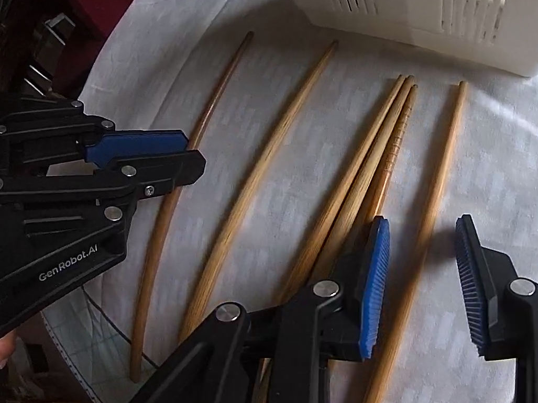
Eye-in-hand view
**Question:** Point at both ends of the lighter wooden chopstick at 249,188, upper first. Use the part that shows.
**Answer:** 337,42 and 186,344

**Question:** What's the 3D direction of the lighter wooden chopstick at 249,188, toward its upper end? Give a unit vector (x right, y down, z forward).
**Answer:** x=0.47, y=-0.88, z=-0.08

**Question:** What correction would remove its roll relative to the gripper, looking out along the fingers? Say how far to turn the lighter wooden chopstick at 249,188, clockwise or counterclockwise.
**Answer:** turn it counterclockwise by 29 degrees

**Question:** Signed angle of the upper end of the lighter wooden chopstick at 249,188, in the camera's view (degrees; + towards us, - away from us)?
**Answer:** 6

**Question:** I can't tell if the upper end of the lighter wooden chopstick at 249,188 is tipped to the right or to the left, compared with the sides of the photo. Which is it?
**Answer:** to the right

